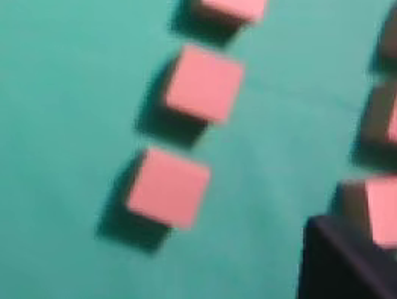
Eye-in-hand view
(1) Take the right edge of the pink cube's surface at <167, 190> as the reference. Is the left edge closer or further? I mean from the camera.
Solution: closer
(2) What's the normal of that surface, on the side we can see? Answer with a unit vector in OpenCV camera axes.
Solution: x=0.23, y=0.00, z=-0.97
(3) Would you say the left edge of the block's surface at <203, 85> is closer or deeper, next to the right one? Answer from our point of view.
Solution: closer
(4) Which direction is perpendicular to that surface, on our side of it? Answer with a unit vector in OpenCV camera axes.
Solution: x=0.21, y=0.01, z=-0.98
